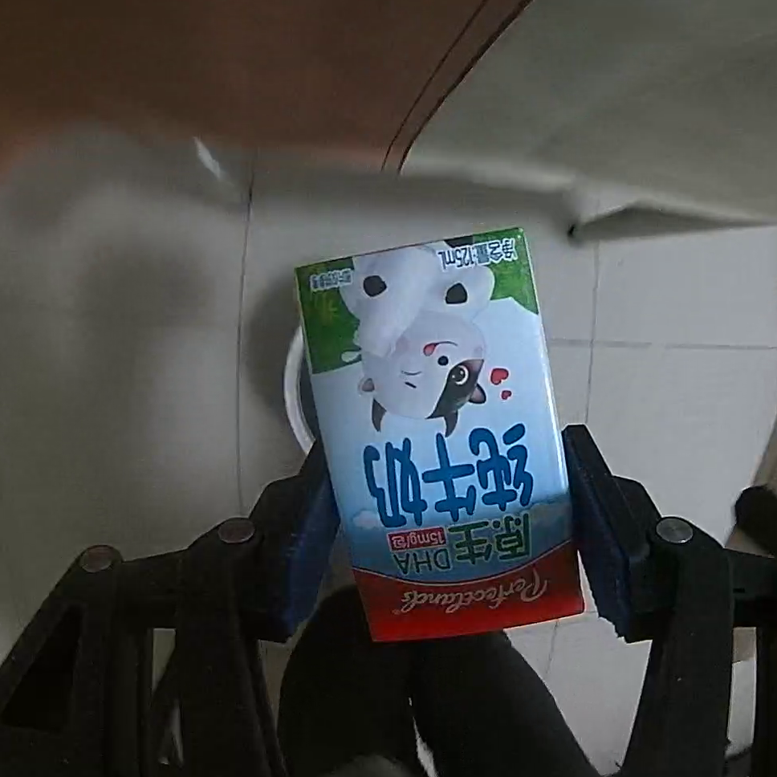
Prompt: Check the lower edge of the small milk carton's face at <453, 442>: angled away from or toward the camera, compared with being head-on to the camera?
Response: away

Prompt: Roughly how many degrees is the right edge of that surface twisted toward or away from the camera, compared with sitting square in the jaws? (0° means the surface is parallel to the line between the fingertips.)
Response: toward by 1°

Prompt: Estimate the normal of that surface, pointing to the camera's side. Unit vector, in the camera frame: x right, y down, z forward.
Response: [-0.13, 0.09, -0.99]

